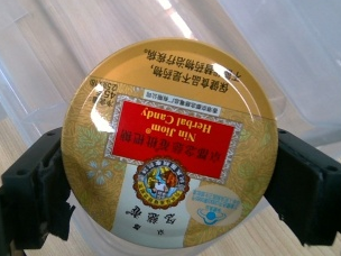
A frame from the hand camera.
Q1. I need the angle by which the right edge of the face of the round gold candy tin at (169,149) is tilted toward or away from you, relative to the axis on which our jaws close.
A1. 2 degrees toward

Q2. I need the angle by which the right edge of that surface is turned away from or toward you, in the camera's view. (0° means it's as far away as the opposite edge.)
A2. 5 degrees away

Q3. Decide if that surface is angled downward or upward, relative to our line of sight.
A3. down

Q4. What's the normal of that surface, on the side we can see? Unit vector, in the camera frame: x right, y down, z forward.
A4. x=0.09, y=0.15, z=-0.98

